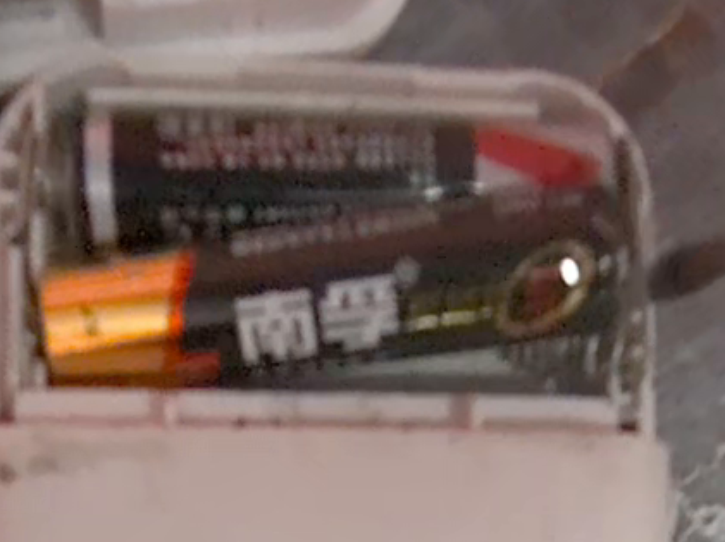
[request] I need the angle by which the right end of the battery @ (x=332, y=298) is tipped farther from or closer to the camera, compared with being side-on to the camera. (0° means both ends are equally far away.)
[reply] Farther by 7 degrees.
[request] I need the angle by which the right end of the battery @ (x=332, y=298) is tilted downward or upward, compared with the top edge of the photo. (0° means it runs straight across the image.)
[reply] Up by 9 degrees.
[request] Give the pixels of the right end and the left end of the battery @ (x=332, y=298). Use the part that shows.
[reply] (x=629, y=253) and (x=42, y=342)
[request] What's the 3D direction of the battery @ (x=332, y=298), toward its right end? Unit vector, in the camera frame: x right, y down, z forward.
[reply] [0.98, -0.12, 0.15]
